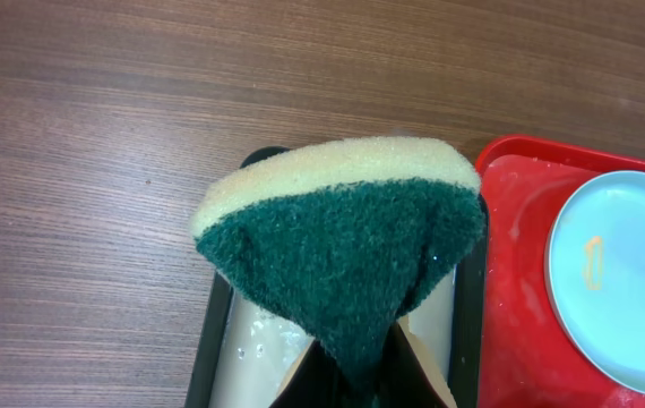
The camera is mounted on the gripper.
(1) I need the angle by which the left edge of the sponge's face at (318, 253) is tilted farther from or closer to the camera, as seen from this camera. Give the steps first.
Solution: Normal (right, down, forward): [-0.03, 0.47, -0.88]
Result: 3 degrees farther.
